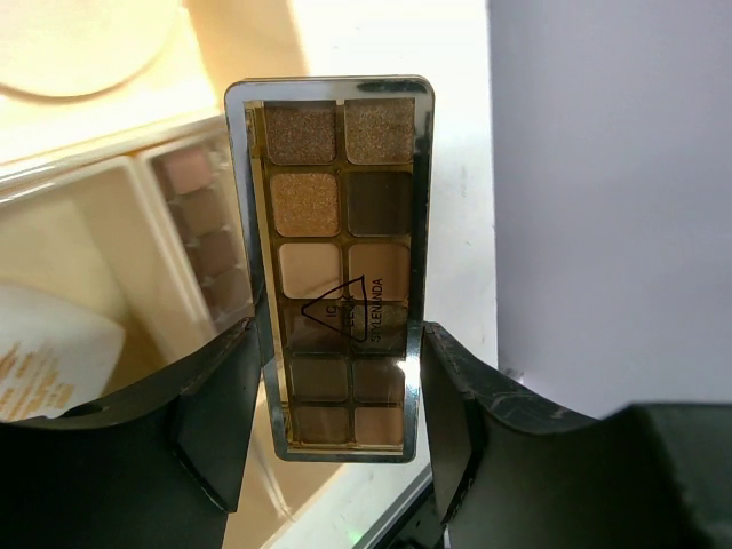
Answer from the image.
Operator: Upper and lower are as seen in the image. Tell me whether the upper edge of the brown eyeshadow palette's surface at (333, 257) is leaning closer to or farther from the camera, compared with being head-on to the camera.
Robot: Closer to the camera.
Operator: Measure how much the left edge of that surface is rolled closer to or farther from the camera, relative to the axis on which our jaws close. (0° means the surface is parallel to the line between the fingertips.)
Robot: 0 degrees.
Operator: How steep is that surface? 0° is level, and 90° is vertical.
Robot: 49 degrees.
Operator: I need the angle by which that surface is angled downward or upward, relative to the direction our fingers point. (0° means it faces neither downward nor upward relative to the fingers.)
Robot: 25 degrees upward.
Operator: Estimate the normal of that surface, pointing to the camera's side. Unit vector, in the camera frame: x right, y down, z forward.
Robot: x=0.00, y=0.43, z=-0.91
